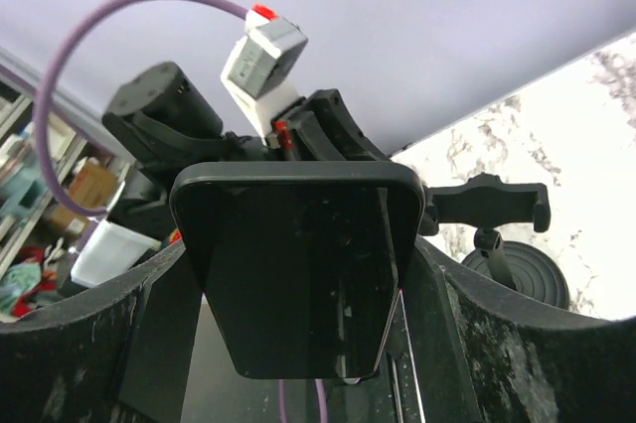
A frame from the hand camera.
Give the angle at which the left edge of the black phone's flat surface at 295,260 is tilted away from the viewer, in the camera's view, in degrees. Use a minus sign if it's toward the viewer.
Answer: 3
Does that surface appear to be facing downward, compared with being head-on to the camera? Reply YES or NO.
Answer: YES
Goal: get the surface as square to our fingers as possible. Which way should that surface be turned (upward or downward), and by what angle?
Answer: turn it down by 8 degrees
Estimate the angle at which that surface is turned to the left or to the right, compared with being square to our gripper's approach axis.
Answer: 0 degrees
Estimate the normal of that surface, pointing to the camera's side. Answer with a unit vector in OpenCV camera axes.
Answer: [0.00, 0.72, -0.70]
